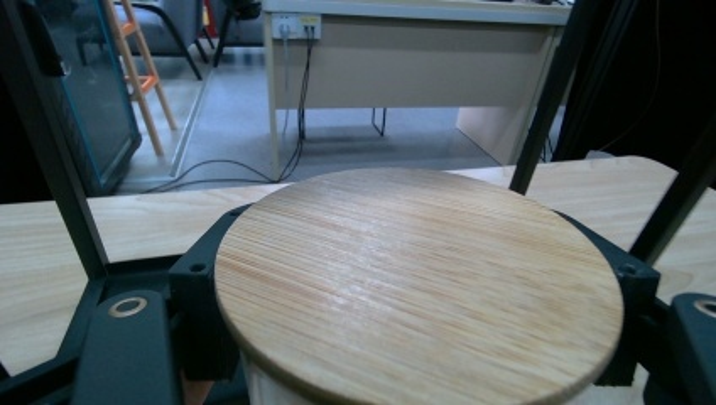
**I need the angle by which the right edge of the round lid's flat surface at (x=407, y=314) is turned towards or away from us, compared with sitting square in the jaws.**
Away from us by 2°.

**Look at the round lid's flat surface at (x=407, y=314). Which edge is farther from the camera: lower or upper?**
The upper edge.

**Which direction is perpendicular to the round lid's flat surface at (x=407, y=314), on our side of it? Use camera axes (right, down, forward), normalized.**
(0.04, -0.87, -0.50)

